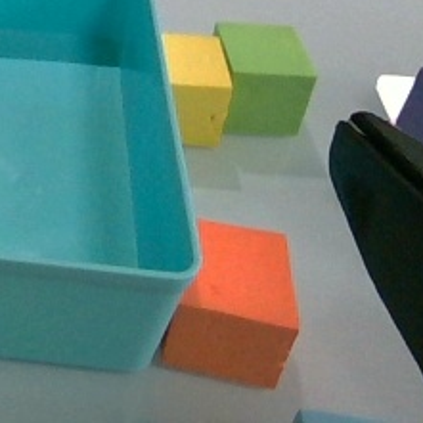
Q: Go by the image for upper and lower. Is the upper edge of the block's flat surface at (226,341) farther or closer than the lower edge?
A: Closer
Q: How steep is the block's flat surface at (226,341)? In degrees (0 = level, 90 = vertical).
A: 89°
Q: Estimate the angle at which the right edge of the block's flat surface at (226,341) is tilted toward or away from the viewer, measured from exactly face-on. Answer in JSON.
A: {"direction": "away", "degrees": 1}
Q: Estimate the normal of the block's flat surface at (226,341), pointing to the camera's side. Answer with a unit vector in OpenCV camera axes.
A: (0.02, 0.76, -0.65)
